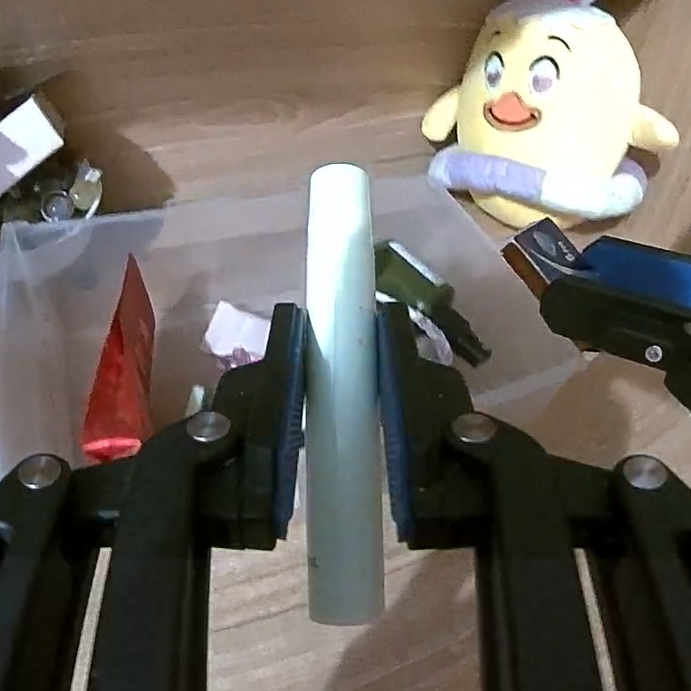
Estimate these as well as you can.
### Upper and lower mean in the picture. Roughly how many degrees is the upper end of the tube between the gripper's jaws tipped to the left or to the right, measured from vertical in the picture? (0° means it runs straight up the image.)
left by 2°

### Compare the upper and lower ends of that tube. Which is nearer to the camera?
lower

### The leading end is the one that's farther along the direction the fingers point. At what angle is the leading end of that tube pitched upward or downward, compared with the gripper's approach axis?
up by 42°

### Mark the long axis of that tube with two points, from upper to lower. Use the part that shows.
column 335, row 164 and column 350, row 624

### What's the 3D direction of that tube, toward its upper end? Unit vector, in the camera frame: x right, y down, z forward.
x=-0.03, y=-0.96, z=0.27

